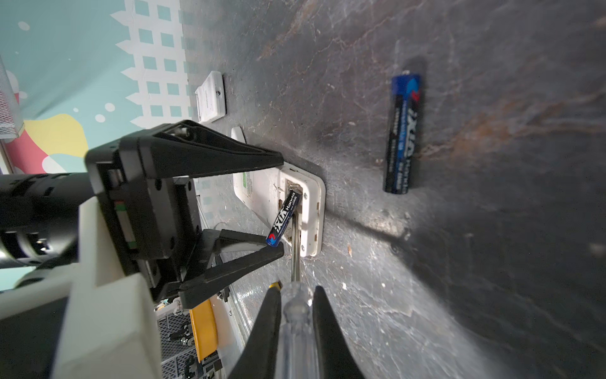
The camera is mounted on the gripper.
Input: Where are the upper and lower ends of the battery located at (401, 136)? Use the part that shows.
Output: (409, 72) and (394, 193)
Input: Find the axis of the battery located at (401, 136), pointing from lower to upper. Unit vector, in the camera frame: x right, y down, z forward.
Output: [0.02, -0.96, -0.28]
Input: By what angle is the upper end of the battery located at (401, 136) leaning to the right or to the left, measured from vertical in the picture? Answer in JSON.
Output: {"direction": "right", "degrees": 7}
